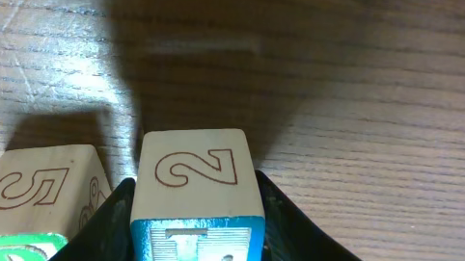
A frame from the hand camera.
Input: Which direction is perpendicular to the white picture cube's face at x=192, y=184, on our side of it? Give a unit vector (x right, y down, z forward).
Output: (0.05, -0.75, -0.66)
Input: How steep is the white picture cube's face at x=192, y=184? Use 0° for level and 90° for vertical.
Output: 87°.
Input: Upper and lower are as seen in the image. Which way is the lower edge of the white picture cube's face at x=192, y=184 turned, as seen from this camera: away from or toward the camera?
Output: Toward.
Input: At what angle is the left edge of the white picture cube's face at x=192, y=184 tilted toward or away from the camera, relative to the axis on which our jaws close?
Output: Away by 3°.
